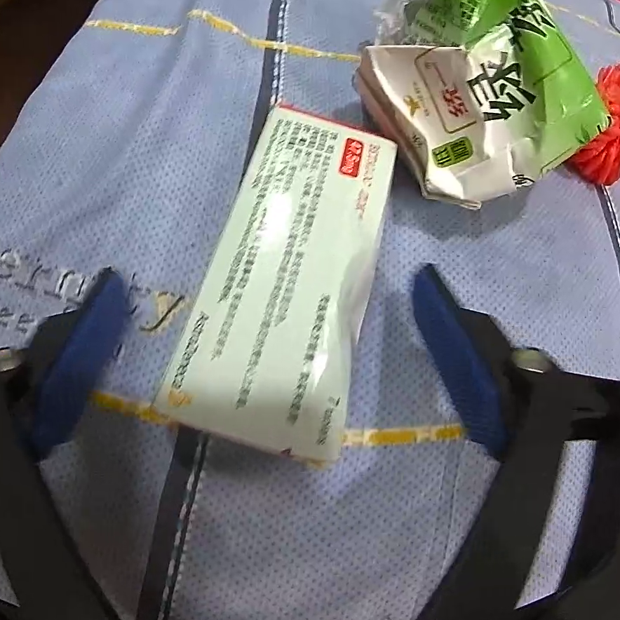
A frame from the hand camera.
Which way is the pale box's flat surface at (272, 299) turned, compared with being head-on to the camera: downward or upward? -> up
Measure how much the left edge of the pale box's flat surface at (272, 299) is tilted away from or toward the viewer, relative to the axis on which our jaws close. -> 0°
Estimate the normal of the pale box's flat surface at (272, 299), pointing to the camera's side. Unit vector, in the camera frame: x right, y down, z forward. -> (0.09, -0.33, -0.94)
